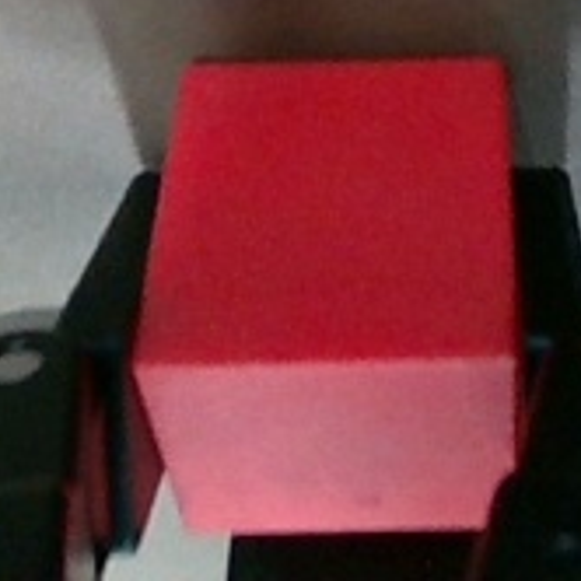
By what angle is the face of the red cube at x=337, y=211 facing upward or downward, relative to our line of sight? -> Up by 35°
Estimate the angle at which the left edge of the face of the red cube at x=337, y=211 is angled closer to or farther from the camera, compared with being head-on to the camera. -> Farther by 6°
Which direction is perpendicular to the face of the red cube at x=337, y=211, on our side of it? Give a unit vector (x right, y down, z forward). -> (-0.11, -0.54, -0.84)
